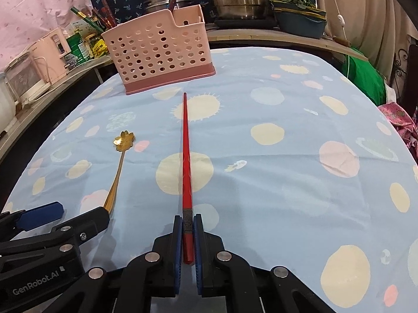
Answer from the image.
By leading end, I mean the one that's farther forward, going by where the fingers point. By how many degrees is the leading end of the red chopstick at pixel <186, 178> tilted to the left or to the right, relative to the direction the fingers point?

2 degrees to the left

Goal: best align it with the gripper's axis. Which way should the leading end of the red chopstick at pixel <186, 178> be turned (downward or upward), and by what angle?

turn it 34 degrees downward

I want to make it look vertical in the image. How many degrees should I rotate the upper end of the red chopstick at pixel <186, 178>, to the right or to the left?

turn it 1 degree to the right

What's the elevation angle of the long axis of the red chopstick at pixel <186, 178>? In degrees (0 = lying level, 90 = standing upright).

2 degrees

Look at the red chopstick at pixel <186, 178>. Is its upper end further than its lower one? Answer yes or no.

yes

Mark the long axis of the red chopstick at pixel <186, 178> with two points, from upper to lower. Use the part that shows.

<184, 92> and <189, 264>

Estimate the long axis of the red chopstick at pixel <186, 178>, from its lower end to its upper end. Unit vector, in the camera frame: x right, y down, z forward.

[-0.10, -0.67, 0.73]

